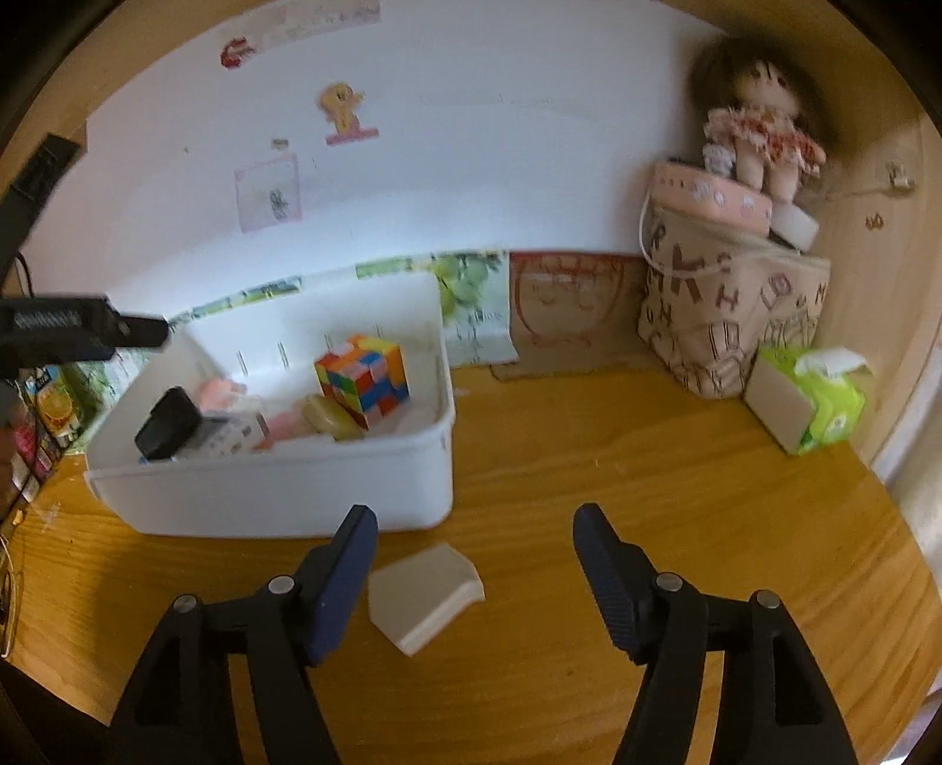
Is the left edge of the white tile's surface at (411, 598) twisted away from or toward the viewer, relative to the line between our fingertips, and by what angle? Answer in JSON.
{"direction": "away", "degrees": 10}

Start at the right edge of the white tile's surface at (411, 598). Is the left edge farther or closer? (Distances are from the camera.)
Farther

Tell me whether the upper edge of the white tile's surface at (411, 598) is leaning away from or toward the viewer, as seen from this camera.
Away

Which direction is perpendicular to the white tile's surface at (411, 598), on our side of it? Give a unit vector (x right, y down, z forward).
x=-0.18, y=-0.75, z=-0.64

